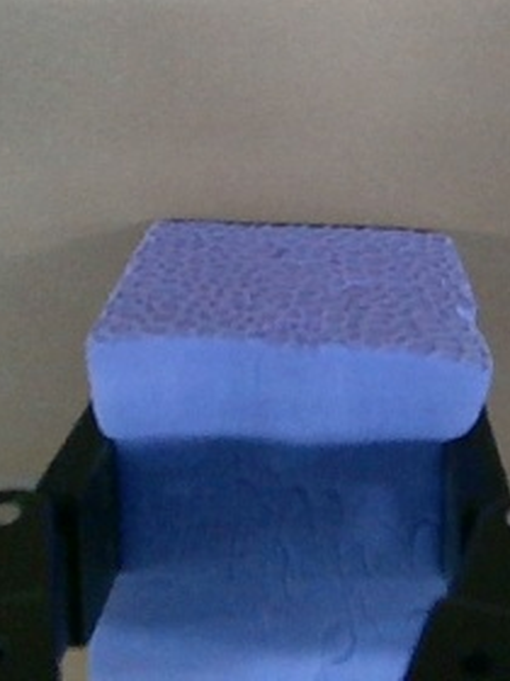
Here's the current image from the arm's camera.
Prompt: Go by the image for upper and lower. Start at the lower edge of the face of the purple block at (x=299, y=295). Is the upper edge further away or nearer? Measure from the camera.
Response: further away

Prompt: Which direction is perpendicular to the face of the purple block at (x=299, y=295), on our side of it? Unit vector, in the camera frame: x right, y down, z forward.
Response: [0.05, -0.92, -0.40]

